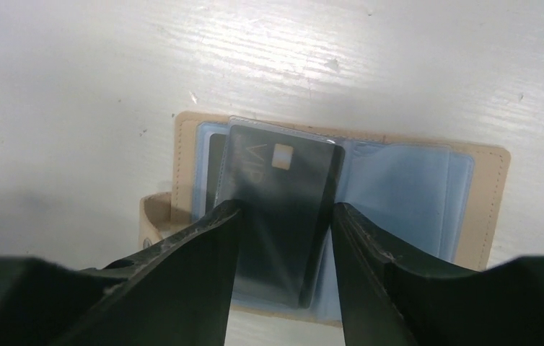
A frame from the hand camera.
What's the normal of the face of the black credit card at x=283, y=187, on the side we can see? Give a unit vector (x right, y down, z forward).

(-0.17, 0.09, -0.98)

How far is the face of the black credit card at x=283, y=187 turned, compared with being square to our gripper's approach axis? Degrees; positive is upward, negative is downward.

45

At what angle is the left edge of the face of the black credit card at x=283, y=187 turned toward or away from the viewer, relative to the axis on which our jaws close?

7° away

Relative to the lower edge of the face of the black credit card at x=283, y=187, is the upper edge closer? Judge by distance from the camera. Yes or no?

yes

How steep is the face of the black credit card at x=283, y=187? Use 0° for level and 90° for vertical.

6°

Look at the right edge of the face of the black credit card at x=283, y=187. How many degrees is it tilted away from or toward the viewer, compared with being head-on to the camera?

8° toward

